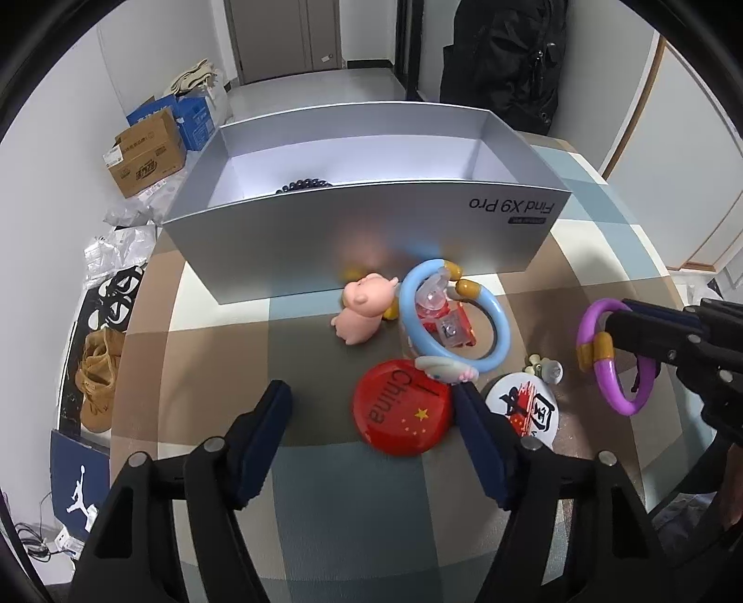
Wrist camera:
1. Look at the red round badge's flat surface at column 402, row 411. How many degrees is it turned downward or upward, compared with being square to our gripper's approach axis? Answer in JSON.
{"direction": "up", "degrees": 44}
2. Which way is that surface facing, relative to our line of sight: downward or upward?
up
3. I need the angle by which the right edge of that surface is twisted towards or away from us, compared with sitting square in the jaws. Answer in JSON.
{"direction": "towards", "degrees": 2}
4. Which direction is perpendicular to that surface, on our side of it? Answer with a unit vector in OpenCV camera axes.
(-0.01, -0.52, -0.85)
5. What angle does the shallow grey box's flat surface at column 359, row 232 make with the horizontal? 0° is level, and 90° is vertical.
88°
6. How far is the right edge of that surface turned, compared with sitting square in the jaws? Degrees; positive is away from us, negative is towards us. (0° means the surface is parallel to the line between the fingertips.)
8
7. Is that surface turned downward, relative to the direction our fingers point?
yes
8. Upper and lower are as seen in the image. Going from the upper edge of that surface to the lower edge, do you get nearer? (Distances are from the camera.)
no
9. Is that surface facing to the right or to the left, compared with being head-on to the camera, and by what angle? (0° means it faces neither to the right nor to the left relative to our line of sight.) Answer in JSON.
{"direction": "right", "degrees": 9}
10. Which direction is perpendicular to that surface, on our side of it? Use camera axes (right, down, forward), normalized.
(0.14, 0.83, -0.54)
